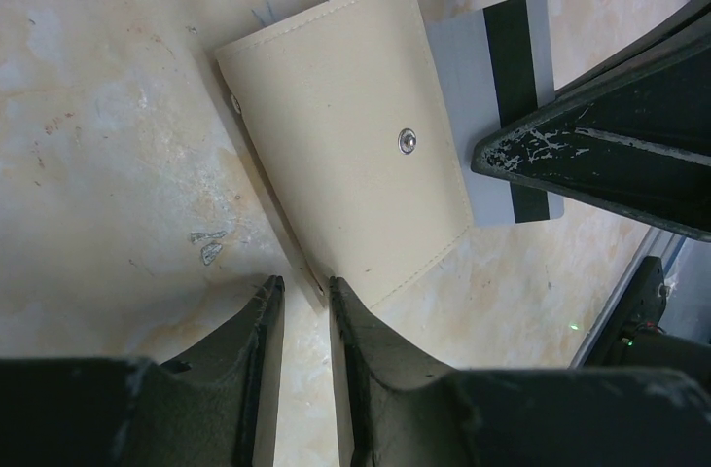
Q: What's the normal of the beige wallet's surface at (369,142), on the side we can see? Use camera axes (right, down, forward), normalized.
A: [0.60, 0.15, -0.79]
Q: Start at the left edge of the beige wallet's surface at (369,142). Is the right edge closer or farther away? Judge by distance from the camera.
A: Farther away.
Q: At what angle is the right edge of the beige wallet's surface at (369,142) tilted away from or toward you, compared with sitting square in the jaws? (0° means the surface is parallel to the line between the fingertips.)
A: Away by 30 degrees.
